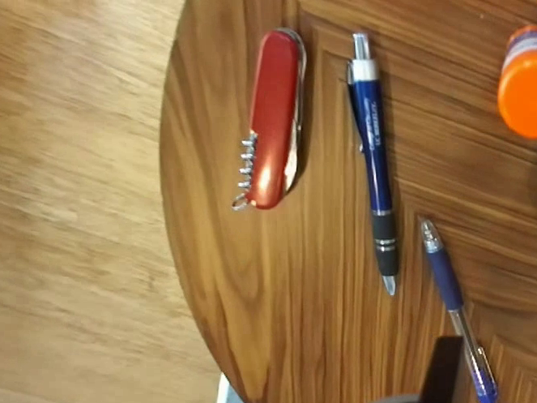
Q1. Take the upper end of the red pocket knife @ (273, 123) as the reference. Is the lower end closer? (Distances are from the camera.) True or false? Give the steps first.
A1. Ends: lower (262, 214); upper (285, 27)
Axis, upper to lower (right, down, forward): x=-0.13, y=0.90, z=0.42
Result: false

